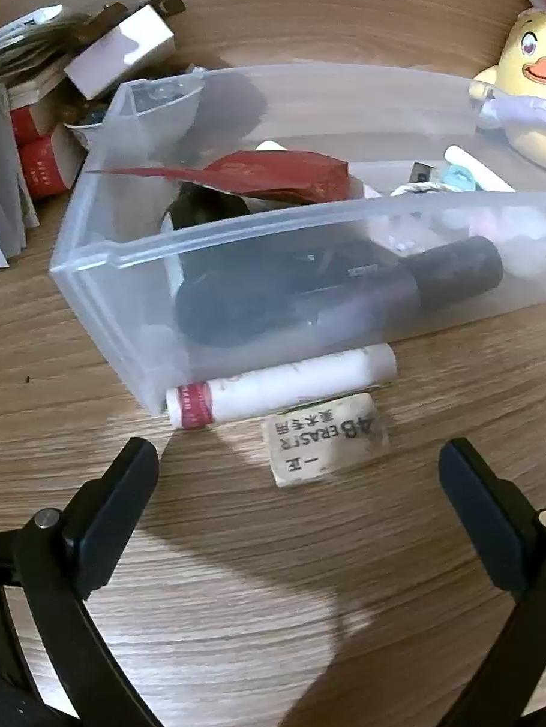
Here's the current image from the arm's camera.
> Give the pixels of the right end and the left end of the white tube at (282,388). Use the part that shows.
(395,360) and (168,412)
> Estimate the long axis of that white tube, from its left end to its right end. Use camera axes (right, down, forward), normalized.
[0.97, -0.21, 0.13]
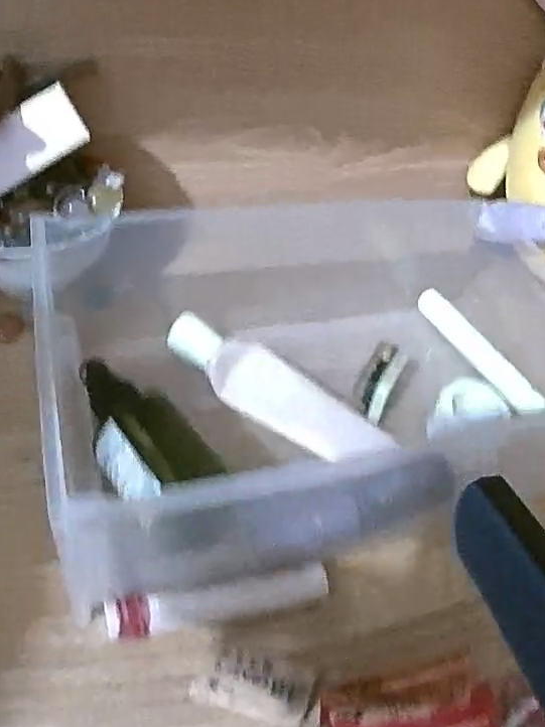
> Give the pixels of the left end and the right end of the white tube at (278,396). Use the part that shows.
(170,328) and (386,463)
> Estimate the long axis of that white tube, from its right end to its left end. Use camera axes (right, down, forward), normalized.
[-0.83, -0.50, 0.25]
